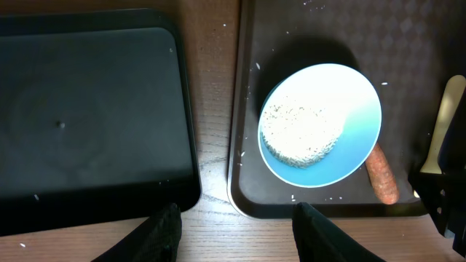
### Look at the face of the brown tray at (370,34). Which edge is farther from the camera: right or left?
the right edge

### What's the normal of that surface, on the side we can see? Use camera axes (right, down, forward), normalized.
(0.12, 0.32, -0.94)

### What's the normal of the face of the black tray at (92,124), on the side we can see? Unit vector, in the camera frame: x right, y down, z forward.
(0.12, 0.31, -0.94)

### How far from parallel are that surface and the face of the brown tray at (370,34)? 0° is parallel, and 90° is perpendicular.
1°

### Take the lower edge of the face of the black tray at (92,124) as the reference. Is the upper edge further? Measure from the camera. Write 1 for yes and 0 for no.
0

